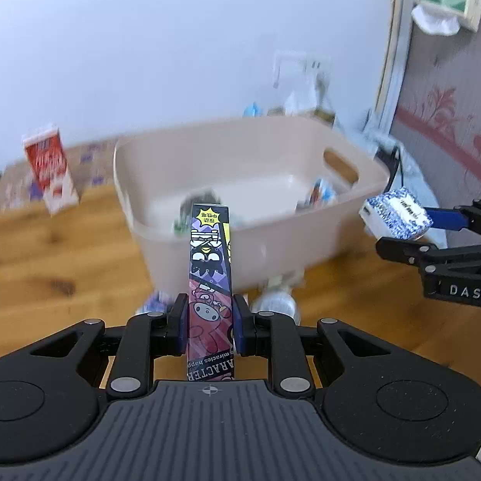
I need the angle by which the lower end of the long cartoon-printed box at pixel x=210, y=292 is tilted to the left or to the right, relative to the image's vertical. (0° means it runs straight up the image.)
0 deg
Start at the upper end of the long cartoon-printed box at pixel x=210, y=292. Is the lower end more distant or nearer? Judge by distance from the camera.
nearer
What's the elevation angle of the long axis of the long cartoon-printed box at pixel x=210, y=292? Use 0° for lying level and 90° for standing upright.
15 deg
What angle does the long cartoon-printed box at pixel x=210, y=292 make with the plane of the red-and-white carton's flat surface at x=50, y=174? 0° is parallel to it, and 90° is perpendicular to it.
50 deg
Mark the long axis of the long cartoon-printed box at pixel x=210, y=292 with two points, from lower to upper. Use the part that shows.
x=210, y=381 and x=210, y=203
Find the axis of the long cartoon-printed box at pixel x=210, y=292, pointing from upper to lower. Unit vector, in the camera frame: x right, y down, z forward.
[0.05, 0.88, -0.48]
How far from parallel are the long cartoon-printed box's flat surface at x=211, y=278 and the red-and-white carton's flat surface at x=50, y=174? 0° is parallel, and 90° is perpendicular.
77 deg
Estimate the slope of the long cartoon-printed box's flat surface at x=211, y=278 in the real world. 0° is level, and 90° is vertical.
14 deg
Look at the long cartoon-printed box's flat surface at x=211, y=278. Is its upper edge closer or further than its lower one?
further
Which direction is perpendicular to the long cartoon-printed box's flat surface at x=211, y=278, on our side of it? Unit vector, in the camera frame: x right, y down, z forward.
[0.16, -0.49, -0.85]
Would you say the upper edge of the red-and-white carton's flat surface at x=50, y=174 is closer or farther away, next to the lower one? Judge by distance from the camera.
closer
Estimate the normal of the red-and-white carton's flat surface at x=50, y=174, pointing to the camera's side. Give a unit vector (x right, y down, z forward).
[0.67, 0.58, -0.47]
